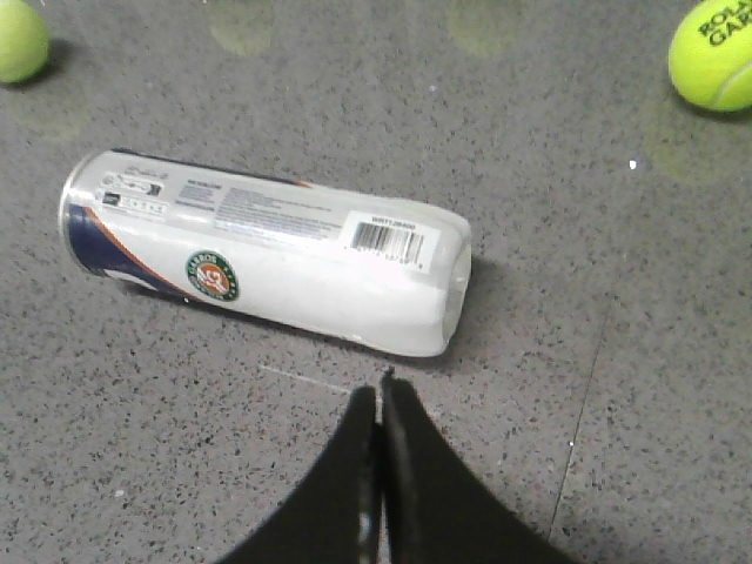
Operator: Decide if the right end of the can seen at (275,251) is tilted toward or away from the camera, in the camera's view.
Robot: toward the camera
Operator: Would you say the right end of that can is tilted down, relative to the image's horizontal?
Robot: yep
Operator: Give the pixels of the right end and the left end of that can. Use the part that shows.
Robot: (463,301) and (62,194)
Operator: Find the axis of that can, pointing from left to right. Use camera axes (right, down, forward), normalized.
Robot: x=0.94, y=0.25, z=-0.24
